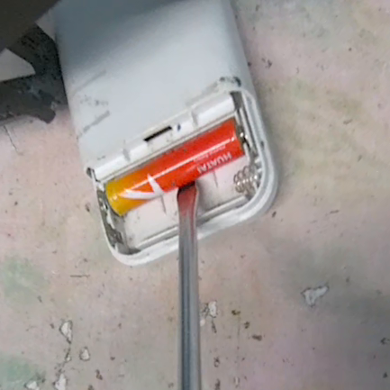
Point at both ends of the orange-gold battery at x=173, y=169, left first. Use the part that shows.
x=108, y=202 and x=240, y=135

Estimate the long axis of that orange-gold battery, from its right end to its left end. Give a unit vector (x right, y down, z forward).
(-0.90, 0.40, 0.19)

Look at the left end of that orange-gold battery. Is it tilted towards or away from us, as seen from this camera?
Away.

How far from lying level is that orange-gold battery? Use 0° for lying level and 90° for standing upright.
4°.

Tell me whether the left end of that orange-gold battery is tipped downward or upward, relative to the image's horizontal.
Down.

